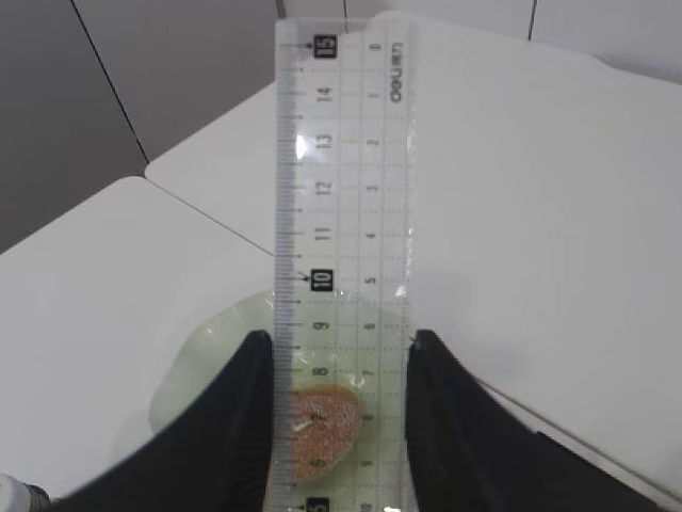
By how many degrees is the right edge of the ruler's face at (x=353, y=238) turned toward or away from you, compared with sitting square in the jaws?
2 degrees away.
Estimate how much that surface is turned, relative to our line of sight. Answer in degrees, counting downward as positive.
5
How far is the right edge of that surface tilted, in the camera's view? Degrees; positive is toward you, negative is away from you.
-5
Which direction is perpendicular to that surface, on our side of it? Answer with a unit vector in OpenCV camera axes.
[0.06, 0.12, -0.99]
